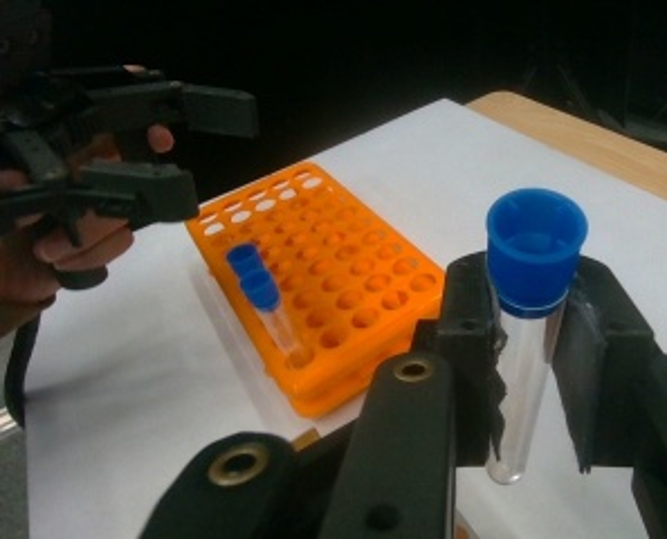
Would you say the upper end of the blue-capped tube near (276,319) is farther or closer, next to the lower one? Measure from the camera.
closer
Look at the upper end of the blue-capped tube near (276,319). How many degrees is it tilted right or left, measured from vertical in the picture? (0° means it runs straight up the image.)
left by 28 deg
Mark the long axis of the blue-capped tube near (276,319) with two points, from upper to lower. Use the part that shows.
(250,271) and (301,366)
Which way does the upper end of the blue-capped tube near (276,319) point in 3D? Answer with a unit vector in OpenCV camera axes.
[-0.25, -0.71, -0.66]
